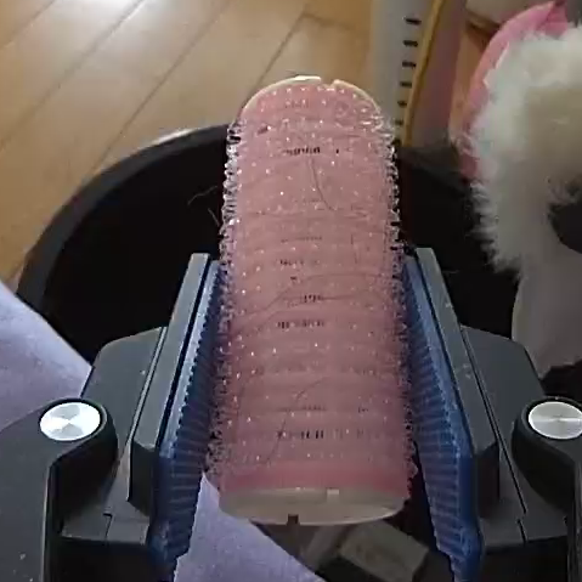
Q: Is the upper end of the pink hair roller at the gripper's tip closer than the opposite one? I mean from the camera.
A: no
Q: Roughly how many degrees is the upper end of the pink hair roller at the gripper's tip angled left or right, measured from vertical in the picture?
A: 3 degrees left
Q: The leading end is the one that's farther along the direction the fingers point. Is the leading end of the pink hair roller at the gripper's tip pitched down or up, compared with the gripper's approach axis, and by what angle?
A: 34 degrees up
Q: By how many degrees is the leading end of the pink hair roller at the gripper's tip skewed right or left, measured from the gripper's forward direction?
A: 2 degrees left
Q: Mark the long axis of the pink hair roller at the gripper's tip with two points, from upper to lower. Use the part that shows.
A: (301,78) and (325,524)
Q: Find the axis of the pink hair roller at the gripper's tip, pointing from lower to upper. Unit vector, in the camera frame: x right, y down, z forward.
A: (-0.03, -0.90, 0.44)
